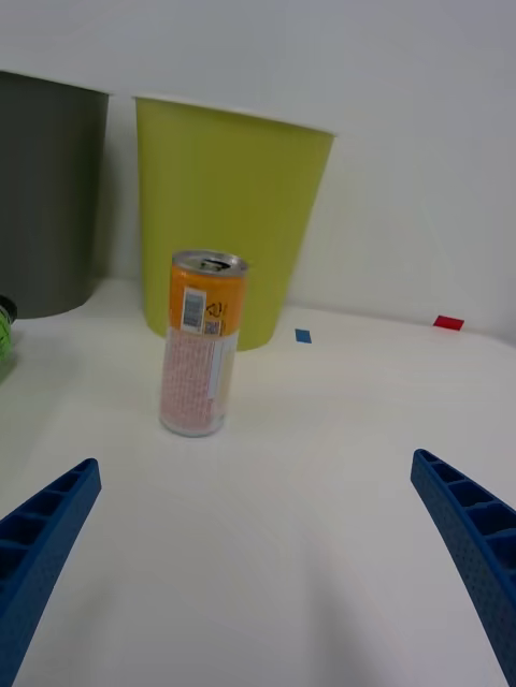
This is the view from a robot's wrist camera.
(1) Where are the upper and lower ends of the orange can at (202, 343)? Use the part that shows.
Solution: (213, 251) and (190, 436)
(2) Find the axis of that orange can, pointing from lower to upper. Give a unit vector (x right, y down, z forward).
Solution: x=0.17, y=-0.88, z=-0.45
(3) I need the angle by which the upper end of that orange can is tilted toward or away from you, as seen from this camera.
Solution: toward by 30°
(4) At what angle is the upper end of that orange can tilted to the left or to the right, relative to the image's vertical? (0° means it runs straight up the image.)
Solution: right by 7°
